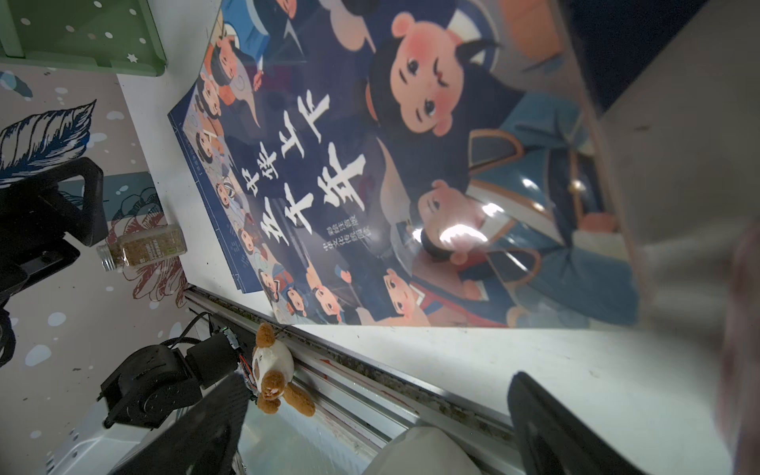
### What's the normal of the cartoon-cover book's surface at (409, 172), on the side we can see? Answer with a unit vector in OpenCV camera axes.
(-0.62, 0.37, -0.69)

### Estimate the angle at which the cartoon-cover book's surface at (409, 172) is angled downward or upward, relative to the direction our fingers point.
0 deg.

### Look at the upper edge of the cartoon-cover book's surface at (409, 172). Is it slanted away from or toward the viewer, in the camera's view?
Toward.

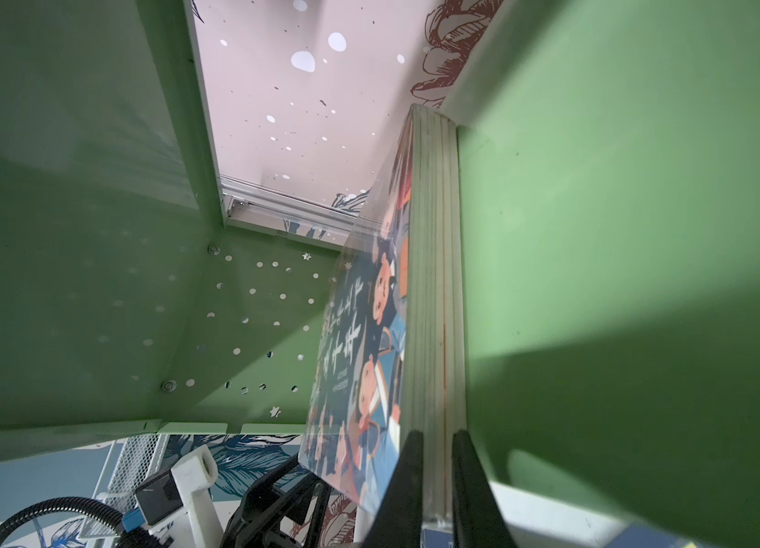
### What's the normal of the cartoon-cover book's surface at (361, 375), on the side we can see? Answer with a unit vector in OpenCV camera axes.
(-0.95, -0.20, -0.24)

